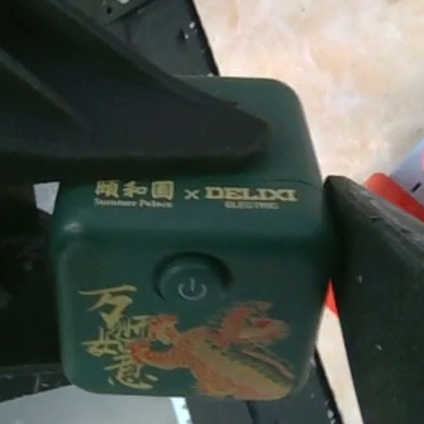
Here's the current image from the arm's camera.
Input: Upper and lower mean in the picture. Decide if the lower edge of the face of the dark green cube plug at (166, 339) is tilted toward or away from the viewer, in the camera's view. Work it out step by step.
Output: Normal (right, down, forward): x=0.03, y=0.68, z=-0.74
Result: Away from the viewer.
